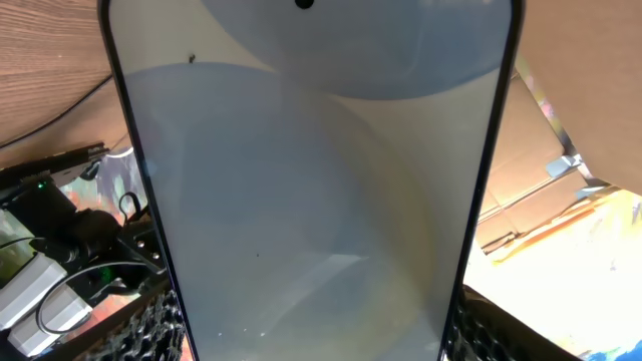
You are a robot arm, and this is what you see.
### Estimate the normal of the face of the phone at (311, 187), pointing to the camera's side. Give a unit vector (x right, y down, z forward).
x=-0.05, y=0.39, z=-0.92

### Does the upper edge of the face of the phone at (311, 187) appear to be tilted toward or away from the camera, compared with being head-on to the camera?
toward the camera

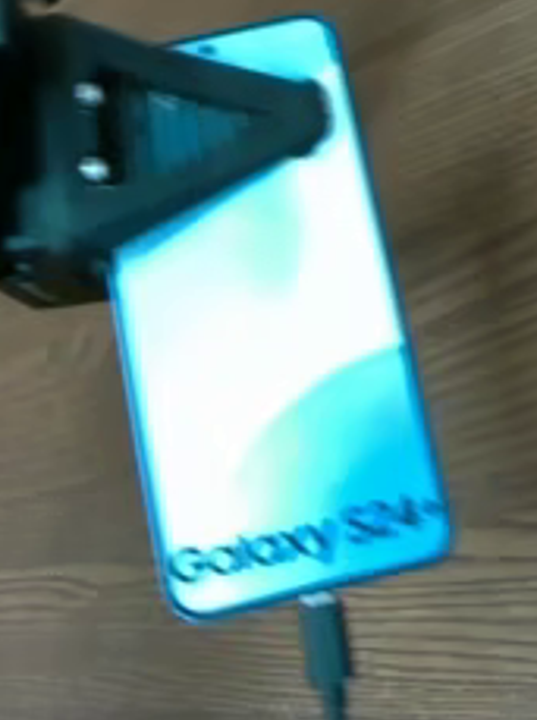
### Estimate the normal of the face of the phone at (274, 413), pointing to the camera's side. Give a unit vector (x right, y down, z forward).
x=-0.14, y=-0.13, z=-0.98

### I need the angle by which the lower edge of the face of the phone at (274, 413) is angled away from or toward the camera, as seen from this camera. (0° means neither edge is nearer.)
5 deg toward the camera

